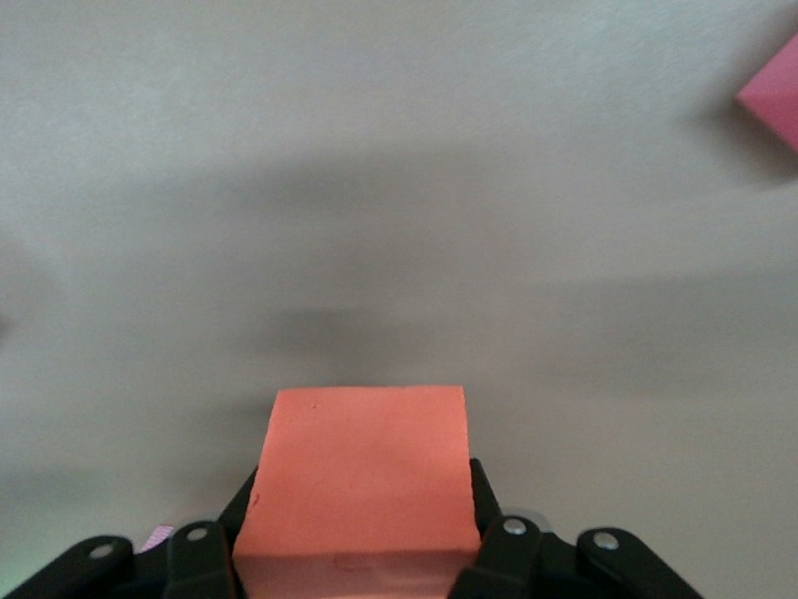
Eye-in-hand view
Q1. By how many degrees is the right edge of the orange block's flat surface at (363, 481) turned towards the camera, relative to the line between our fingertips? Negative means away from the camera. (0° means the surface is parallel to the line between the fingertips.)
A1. -1

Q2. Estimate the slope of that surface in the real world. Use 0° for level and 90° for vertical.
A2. 82 deg

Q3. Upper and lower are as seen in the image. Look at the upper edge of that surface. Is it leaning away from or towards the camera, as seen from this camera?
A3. away from the camera

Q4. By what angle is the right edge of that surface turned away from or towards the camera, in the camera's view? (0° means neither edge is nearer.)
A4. 3 deg towards the camera

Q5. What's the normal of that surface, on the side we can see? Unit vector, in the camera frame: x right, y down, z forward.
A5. (0.00, -0.86, -0.51)

